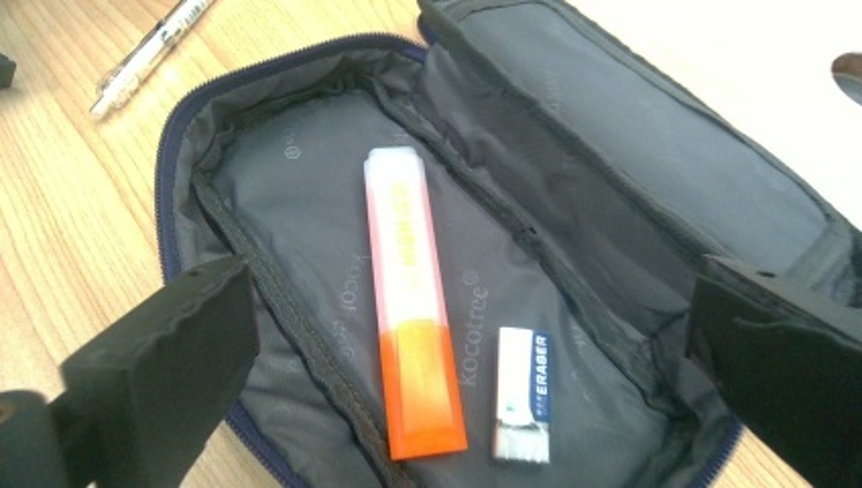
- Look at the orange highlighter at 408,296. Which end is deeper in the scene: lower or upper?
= upper
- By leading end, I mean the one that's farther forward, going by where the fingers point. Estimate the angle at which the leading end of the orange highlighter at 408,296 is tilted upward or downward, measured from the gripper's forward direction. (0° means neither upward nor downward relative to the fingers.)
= up by 45 deg
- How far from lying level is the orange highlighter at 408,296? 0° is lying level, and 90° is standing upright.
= 1 deg
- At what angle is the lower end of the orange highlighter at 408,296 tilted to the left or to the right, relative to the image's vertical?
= right by 7 deg
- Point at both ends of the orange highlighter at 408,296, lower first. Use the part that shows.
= 427,457 and 391,147
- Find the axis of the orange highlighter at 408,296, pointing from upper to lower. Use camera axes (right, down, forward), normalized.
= [0.13, 0.88, -0.46]
